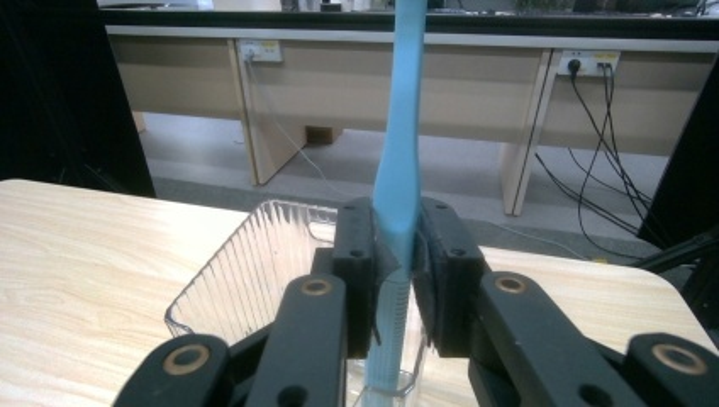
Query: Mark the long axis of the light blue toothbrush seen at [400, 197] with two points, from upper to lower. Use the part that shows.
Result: [411, 0] and [389, 390]
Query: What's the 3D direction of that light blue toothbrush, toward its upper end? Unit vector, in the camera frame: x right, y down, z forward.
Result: x=0.04, y=-0.99, z=-0.15
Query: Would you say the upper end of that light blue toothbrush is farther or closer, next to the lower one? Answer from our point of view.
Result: Closer.
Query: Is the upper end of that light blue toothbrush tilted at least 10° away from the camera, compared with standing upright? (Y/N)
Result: Y
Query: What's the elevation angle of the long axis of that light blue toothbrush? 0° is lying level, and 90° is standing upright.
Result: 66°.
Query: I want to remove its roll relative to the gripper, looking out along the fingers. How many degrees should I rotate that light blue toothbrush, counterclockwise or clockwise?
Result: Turn it 2° counterclockwise.
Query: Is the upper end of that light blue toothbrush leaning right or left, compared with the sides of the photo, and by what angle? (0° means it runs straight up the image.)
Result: 3° right.
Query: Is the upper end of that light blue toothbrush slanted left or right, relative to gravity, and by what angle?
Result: 0°.
